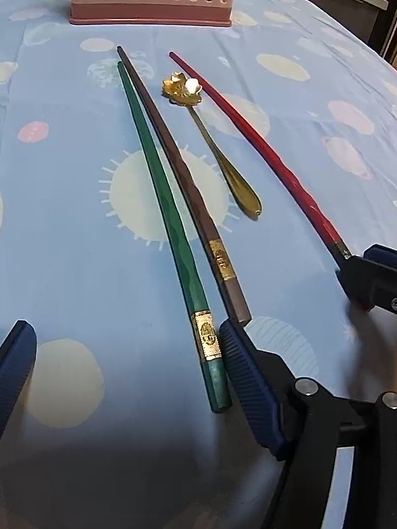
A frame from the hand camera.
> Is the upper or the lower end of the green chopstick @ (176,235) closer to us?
The lower end.
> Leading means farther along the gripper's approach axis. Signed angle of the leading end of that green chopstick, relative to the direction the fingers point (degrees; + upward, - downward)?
43
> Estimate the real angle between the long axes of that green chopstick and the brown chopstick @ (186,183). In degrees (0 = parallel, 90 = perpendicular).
3 deg.
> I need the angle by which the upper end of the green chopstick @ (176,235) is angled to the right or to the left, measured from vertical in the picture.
To the left by 17 deg.
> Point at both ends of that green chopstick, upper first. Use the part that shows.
(118,61) and (223,411)
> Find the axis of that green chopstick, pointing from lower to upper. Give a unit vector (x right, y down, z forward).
[-0.27, -0.88, 0.39]
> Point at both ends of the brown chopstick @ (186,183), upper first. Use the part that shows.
(118,46) and (243,325)
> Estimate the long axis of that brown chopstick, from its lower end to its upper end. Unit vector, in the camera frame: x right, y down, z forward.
[-0.32, -0.86, 0.39]
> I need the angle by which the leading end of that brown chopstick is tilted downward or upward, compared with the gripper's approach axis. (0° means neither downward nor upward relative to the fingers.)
Upward by 42 deg.
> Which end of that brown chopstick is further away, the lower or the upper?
The upper end.
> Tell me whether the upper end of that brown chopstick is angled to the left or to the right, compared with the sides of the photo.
To the left.
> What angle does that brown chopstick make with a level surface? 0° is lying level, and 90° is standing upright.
0 deg.
